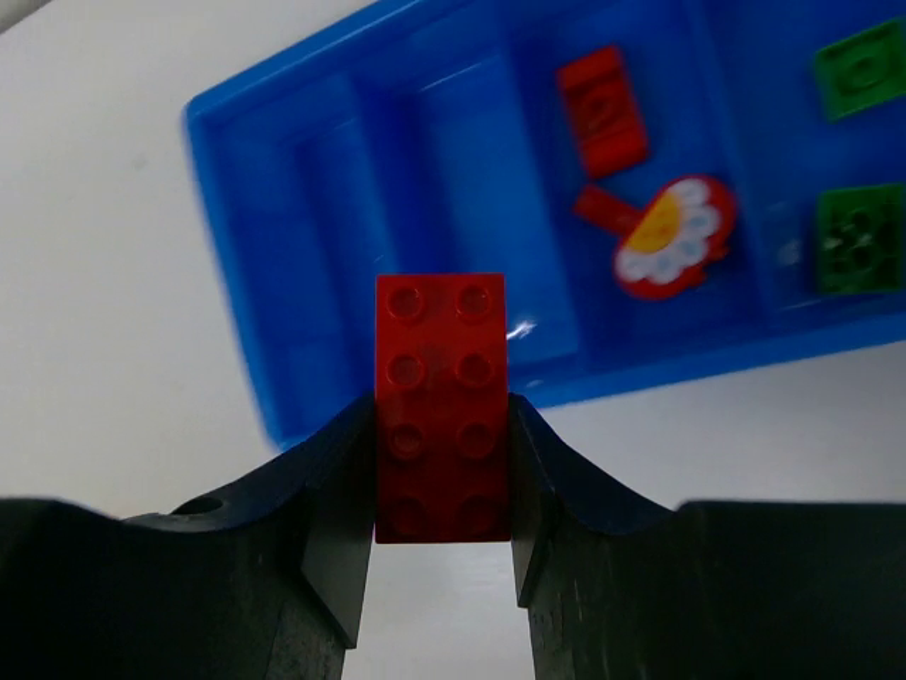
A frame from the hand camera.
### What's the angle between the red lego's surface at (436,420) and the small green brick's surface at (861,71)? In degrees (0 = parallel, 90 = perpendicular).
36 deg

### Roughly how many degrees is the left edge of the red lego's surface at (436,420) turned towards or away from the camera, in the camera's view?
away by 4 deg

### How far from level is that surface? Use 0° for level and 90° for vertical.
27 deg

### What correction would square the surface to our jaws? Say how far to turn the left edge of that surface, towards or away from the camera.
0 deg

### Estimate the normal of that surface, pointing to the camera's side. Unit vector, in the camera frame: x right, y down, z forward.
x=-0.04, y=-0.20, z=-0.98

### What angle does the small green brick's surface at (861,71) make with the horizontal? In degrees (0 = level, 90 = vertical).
11 deg

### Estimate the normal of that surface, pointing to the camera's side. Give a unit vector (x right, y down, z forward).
x=-0.54, y=0.12, z=-0.83

